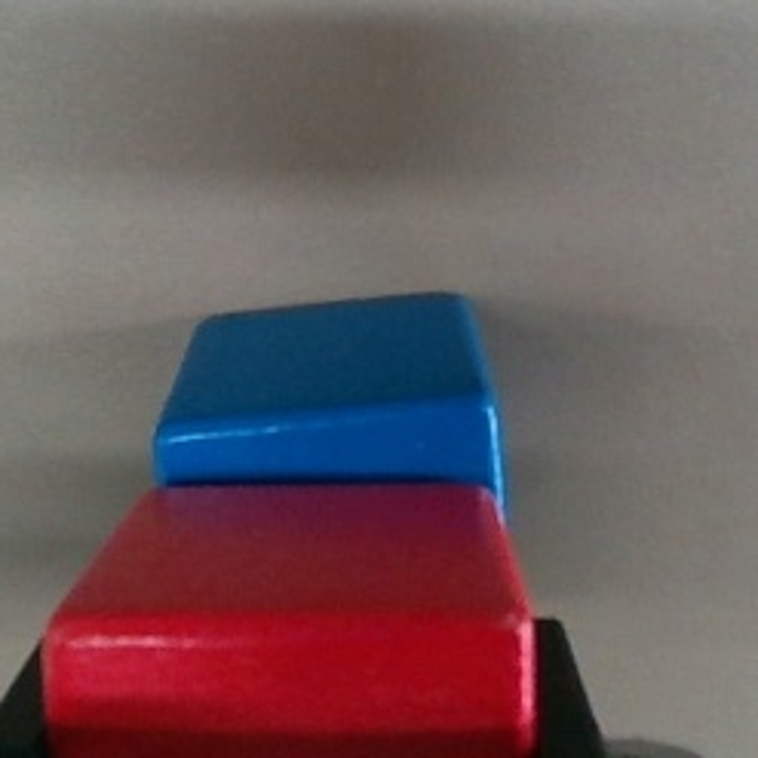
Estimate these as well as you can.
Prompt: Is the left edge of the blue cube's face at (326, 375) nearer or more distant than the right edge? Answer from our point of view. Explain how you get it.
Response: Normal (right, down, forward): [-0.09, -0.91, -0.40]
Result: More distant

